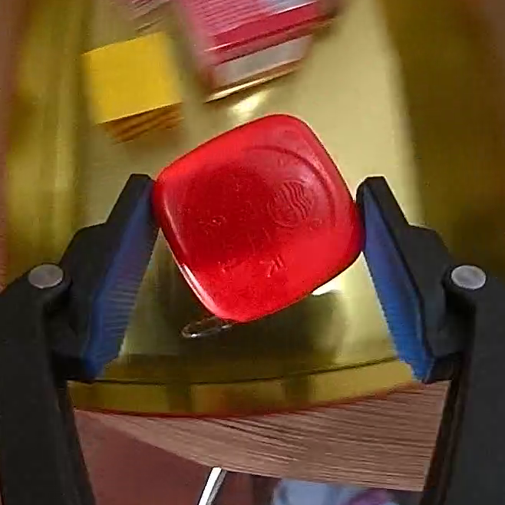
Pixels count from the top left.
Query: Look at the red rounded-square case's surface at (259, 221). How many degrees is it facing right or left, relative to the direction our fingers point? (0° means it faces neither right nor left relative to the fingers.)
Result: 0 degrees
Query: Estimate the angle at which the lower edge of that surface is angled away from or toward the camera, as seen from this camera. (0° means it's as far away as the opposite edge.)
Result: 0 degrees
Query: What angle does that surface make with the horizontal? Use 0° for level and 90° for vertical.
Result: 4 degrees
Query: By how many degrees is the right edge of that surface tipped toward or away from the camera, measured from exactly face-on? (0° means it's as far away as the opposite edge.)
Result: away from the camera by 1 degree
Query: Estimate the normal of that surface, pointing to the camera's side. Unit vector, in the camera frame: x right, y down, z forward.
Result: [0.01, 0.06, -1.00]
